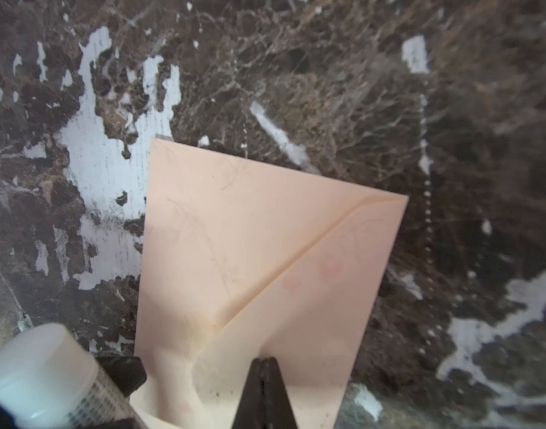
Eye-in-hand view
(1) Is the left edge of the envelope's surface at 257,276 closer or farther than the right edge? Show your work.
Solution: Normal (right, down, forward): [-0.32, 0.12, -0.94]
Result: Farther
